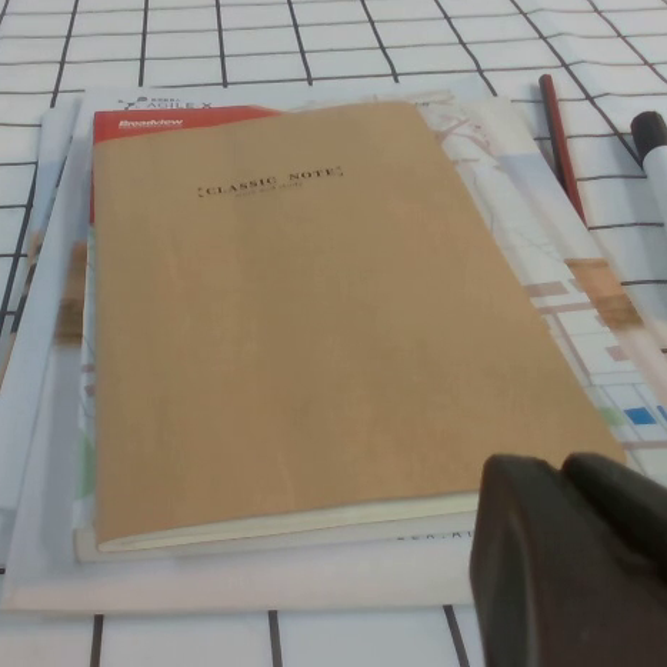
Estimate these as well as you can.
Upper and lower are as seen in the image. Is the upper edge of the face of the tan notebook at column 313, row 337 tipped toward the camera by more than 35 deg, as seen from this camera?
no

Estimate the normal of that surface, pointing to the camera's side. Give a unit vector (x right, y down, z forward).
(0.04, -0.75, -0.66)

